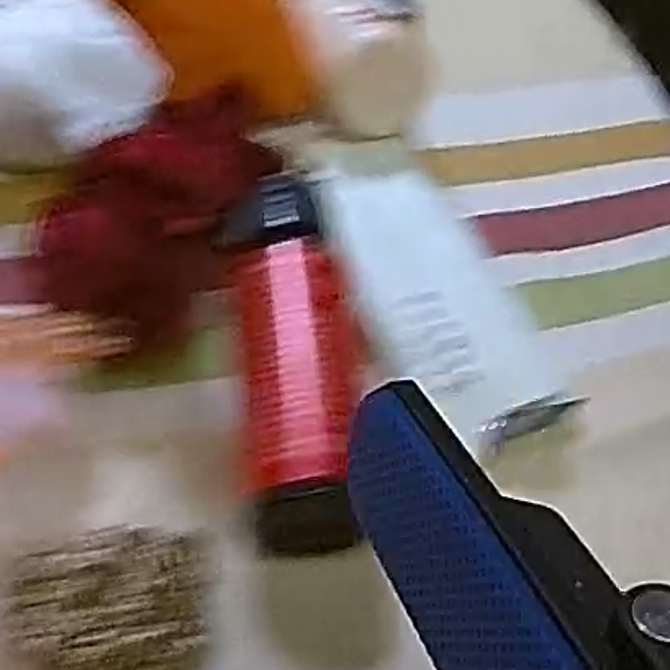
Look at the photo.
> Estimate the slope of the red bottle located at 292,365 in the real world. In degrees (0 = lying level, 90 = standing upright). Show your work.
Ends: upper 275,174; lower 300,555
Axis, lower to upper (right, down, forward): [-0.10, -0.84, 0.53]
Up: [0.25, -0.57, -0.78]
Result: 3 degrees
